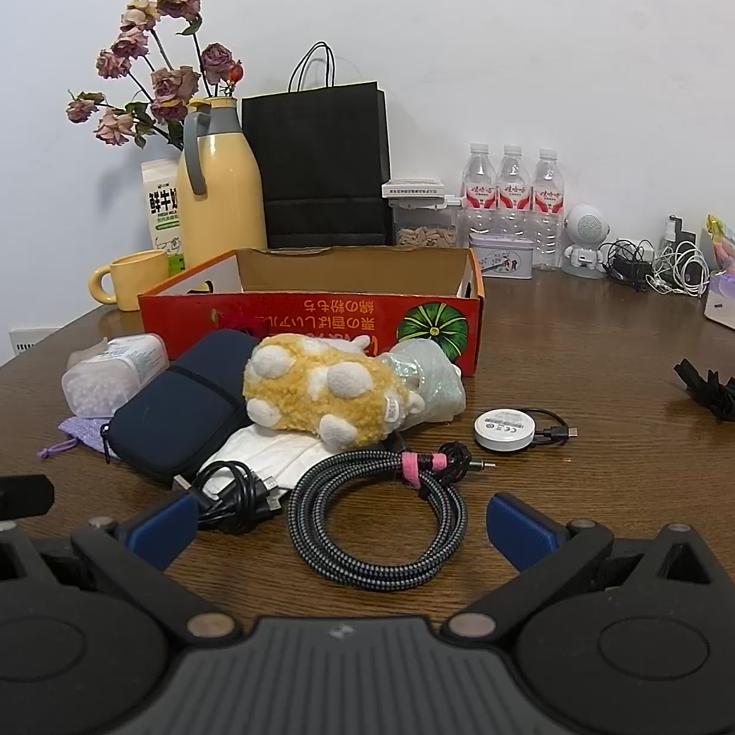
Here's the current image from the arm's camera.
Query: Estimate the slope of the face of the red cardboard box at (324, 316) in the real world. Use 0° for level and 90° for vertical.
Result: 88 degrees
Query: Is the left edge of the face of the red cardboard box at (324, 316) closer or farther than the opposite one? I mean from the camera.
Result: farther
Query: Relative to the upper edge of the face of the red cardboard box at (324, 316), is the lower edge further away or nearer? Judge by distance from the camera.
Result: further away
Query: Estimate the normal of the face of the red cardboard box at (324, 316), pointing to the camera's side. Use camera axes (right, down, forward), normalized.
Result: x=-0.18, y=0.46, z=-0.87
